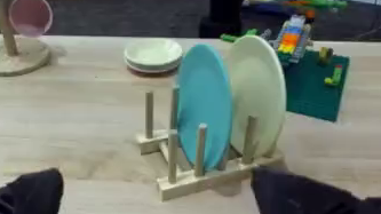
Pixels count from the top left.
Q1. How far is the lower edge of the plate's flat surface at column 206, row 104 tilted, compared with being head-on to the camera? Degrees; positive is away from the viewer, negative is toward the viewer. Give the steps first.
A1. Normal (right, down, forward): (-0.92, 0.04, -0.40)
Result: 4

